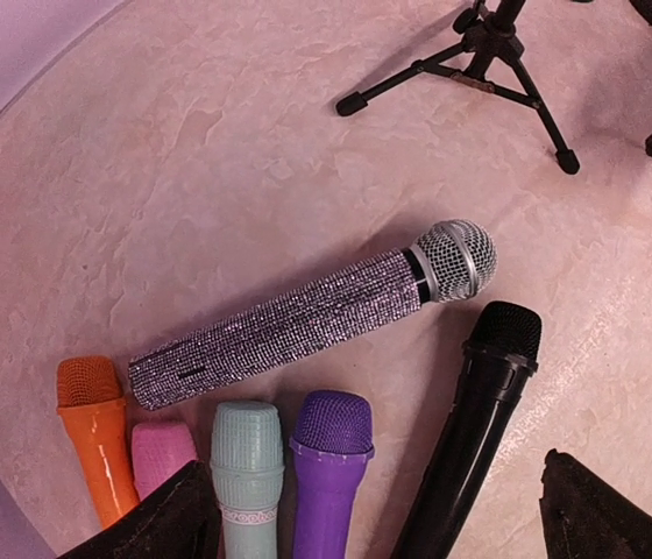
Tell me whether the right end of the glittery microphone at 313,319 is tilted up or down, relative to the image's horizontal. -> Up.
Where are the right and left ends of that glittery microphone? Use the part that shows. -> 493,245 and 132,391
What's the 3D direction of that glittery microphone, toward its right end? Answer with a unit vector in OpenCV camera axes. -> [0.93, -0.37, 0.00]
